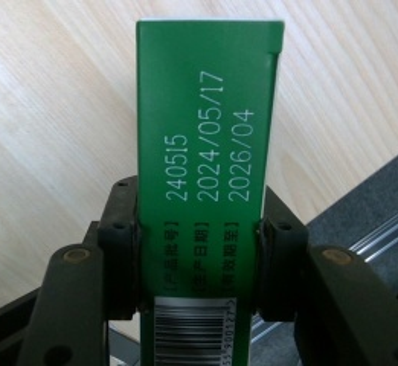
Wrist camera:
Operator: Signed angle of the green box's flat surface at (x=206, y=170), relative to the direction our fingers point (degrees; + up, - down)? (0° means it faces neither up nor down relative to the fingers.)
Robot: 2
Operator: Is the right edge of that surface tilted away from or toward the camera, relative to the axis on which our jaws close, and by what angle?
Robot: 2 degrees toward.
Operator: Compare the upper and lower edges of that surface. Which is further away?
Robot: Lower.
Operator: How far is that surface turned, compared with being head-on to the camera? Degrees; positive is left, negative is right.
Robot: -7
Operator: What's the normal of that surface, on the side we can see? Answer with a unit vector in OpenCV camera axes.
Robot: (0.09, 0.28, -0.96)
